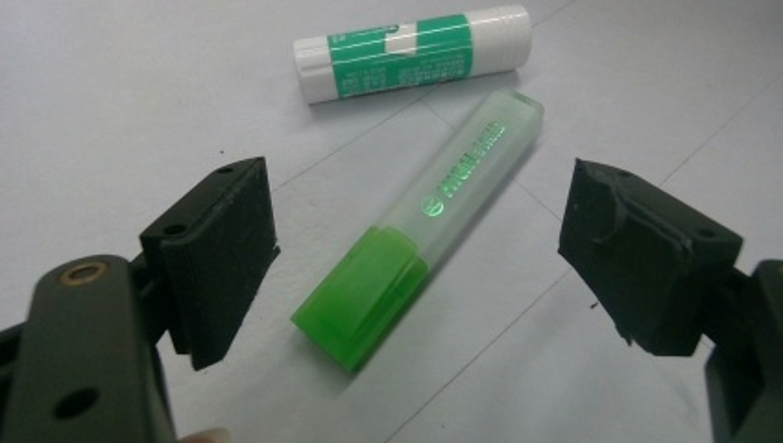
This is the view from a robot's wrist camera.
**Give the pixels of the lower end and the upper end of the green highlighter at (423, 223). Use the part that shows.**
(320, 347) and (529, 95)

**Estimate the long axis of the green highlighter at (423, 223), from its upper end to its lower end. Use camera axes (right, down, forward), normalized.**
[-0.62, 0.71, -0.35]

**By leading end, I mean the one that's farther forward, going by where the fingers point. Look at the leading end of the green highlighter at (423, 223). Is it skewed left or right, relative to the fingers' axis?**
Right.

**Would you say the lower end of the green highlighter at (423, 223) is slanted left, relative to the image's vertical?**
Yes.

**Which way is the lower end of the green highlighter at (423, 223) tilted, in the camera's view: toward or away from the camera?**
Toward.

